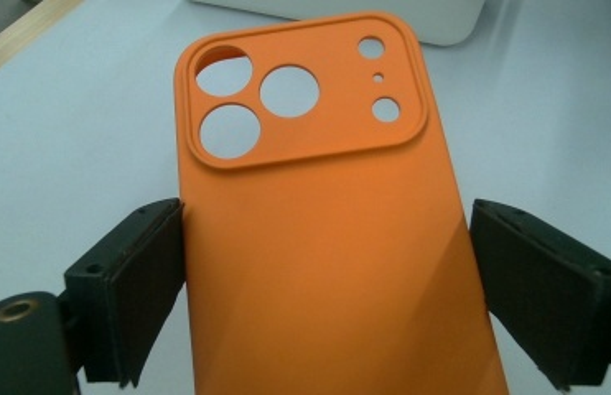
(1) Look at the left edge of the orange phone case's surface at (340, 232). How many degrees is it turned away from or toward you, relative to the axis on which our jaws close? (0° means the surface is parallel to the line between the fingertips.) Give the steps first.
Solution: Normal (right, down, forward): (0.00, -0.23, -0.97)
Line between the fingertips: (1.00, 0.00, 0.05)
Result: Away by 3°
